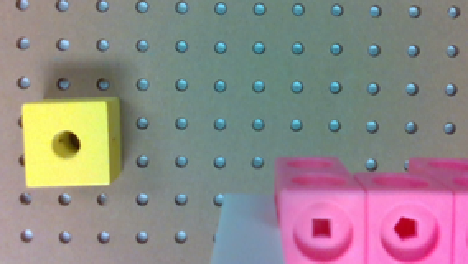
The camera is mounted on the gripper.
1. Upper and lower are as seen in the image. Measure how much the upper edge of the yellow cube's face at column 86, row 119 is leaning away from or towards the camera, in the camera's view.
towards the camera by 9 degrees
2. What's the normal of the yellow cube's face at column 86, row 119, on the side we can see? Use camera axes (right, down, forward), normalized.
[-0.01, 0.18, -0.98]
